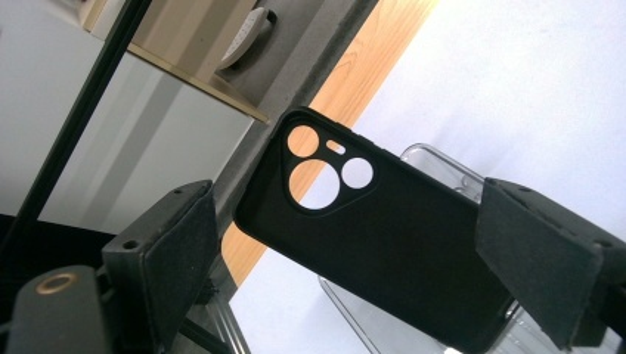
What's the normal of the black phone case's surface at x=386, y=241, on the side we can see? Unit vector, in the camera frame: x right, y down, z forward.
x=-0.08, y=0.11, z=-0.99

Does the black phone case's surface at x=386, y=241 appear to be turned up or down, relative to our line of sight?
down

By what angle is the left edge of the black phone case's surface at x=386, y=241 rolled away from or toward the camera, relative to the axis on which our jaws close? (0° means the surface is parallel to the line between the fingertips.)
4 deg away

